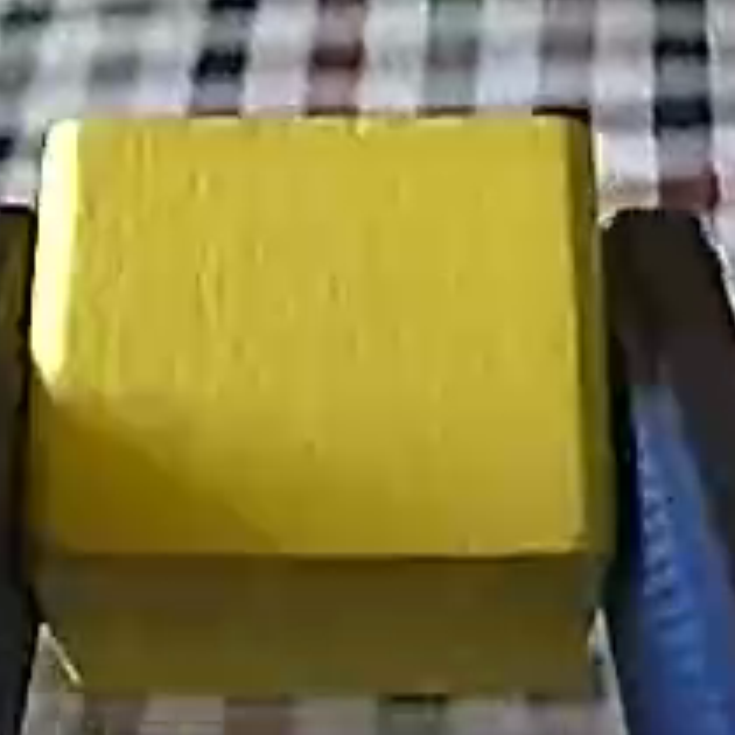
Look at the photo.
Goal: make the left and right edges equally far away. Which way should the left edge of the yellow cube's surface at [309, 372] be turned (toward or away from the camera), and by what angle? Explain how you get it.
Normal (right, down, forward): (0.02, -0.34, -0.94)
Result: 0°.
